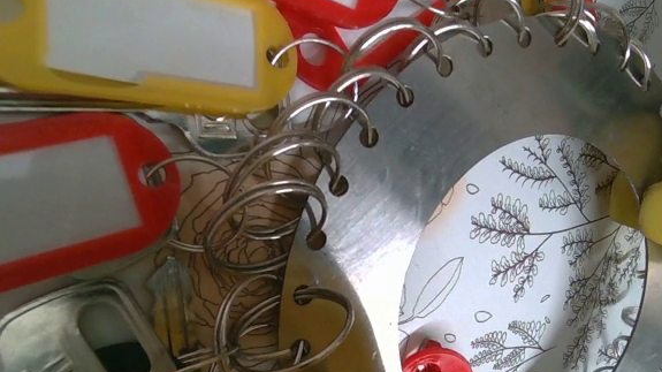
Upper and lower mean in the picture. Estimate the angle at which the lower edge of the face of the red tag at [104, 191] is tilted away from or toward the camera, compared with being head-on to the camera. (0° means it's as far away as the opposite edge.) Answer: Away by 2°
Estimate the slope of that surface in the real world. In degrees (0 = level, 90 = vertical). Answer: 6°
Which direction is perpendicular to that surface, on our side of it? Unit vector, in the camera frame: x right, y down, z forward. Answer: [0.40, 0.02, -0.92]
